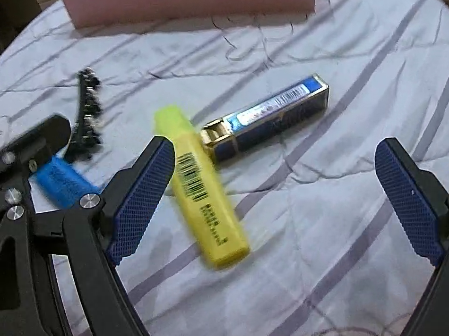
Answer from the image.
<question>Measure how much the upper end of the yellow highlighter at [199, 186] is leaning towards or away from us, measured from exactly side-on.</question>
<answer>30° away</answer>
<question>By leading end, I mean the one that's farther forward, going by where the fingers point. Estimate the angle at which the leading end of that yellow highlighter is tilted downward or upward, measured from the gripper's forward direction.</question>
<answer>26° up</answer>
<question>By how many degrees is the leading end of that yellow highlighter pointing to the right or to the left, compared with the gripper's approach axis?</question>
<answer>28° left</answer>
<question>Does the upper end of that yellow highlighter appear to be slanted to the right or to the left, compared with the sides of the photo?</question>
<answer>left</answer>
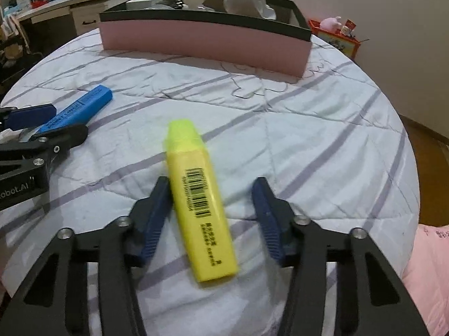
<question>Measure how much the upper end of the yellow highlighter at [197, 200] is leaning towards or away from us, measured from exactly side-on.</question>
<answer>27° away</answer>
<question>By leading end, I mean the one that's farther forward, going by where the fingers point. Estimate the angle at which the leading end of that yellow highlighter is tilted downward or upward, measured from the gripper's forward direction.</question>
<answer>33° up</answer>
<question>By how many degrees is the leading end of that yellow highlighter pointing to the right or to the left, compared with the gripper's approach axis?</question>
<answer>17° left</answer>
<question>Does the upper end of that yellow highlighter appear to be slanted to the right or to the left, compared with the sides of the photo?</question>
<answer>left</answer>
